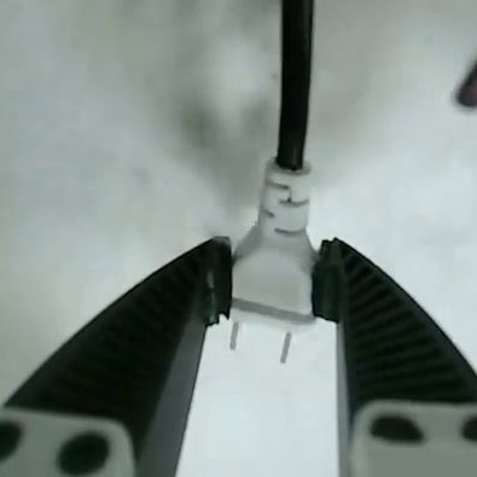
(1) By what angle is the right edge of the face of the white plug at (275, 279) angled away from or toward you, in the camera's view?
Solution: 9 degrees toward
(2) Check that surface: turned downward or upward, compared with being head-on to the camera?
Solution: down
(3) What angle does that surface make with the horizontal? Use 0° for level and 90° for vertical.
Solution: 11 degrees
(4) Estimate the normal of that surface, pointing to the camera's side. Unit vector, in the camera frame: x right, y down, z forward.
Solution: (-0.20, 0.39, -0.90)
